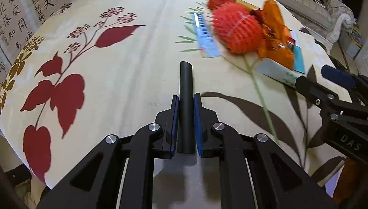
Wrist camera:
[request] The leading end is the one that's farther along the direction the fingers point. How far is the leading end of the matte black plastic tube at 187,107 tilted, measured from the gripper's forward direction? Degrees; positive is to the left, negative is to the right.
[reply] -1
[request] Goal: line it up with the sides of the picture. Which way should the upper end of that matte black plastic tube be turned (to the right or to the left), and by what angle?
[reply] 0 degrees
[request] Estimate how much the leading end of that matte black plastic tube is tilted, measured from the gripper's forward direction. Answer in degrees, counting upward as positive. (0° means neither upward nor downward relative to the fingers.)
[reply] 33
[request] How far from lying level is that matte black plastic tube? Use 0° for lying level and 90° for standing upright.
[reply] 1 degree
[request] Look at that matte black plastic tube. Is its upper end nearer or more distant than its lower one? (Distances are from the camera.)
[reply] More distant
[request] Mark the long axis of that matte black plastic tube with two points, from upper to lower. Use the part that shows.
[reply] 187,61 and 186,154
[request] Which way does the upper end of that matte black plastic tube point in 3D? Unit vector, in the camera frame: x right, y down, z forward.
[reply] (0.02, -0.90, 0.44)
